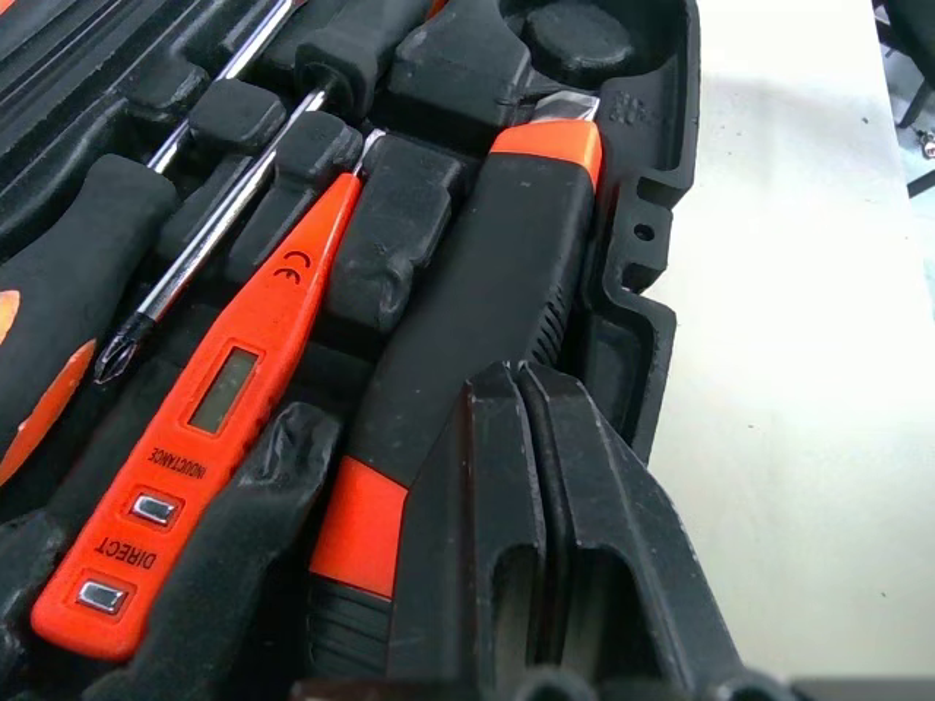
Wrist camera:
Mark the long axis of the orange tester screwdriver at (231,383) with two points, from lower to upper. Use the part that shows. (67,649) and (365,166)
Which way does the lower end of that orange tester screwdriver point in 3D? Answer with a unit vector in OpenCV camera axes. x=-0.31, y=0.80, z=-0.51
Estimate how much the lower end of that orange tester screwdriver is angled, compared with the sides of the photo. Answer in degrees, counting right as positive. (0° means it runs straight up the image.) -32
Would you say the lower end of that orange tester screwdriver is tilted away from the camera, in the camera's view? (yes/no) no
